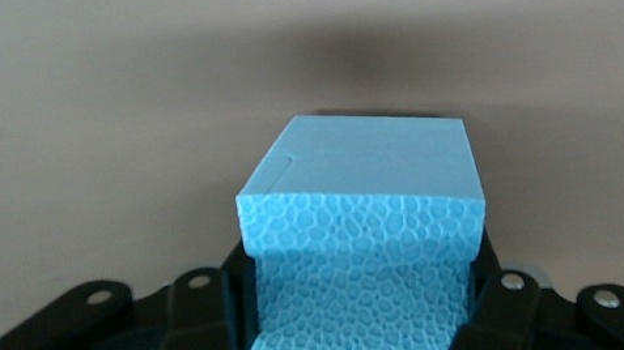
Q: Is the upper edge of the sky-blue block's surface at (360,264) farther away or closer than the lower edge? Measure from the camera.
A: closer
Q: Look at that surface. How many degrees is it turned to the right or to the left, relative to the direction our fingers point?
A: right by 1 degree
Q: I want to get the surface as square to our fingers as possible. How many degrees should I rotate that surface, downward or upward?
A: turn it up by 3 degrees
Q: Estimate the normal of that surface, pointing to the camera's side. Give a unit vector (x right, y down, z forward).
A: (-0.14, 0.39, -0.91)
